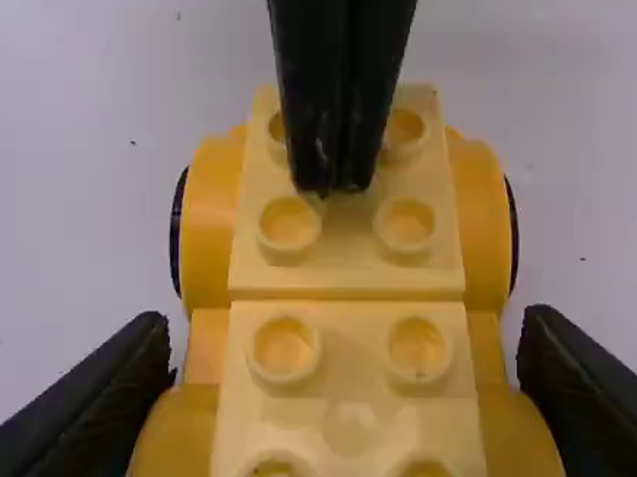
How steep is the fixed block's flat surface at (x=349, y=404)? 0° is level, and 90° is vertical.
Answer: 1°
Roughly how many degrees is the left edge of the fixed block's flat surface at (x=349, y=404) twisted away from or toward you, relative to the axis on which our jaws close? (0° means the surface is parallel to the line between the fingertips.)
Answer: Toward by 1°
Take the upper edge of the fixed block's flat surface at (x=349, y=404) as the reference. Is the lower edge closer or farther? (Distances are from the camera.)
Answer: Closer
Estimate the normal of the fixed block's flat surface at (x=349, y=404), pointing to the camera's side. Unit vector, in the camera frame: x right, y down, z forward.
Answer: [-0.03, -0.47, -0.88]
